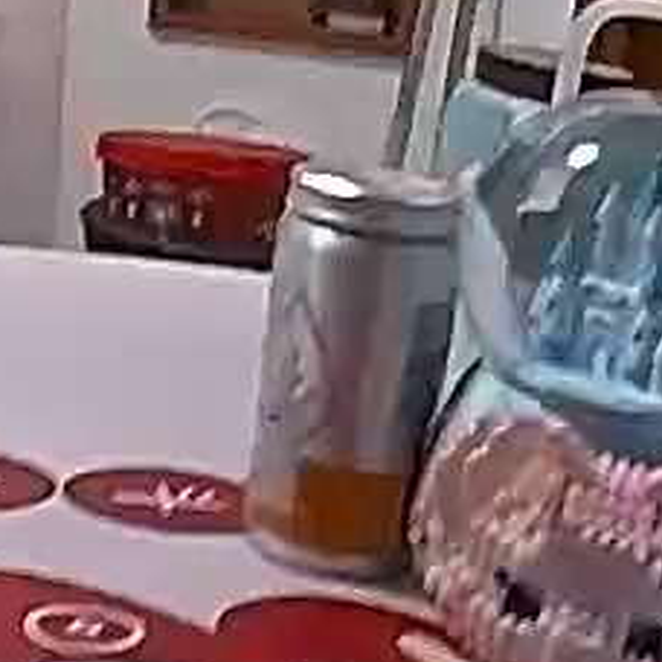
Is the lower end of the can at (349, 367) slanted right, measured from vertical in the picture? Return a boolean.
False
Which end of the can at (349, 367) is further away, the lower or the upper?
Lower
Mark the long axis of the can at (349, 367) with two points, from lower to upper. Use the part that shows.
(316, 569) and (380, 166)
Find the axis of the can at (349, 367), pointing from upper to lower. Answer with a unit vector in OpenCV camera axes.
x=-0.16, y=0.97, z=0.20
